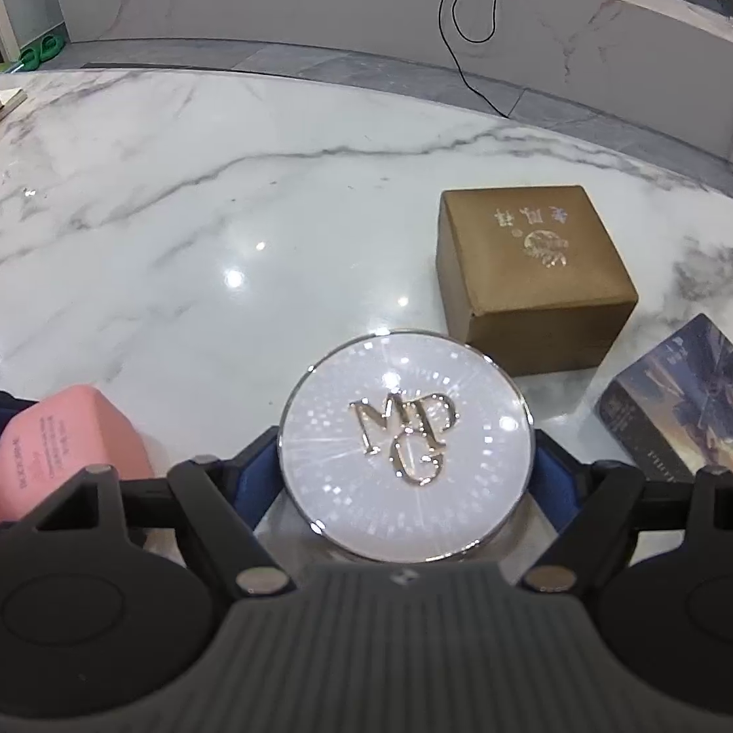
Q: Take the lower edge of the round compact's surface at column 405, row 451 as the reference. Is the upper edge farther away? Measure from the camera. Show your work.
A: Normal (right, down, forward): x=-0.10, y=-0.42, z=-0.90
Result: yes
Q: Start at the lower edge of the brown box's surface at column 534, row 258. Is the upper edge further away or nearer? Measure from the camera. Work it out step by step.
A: Normal (right, down, forward): x=-0.08, y=-0.46, z=-0.88
Result: further away
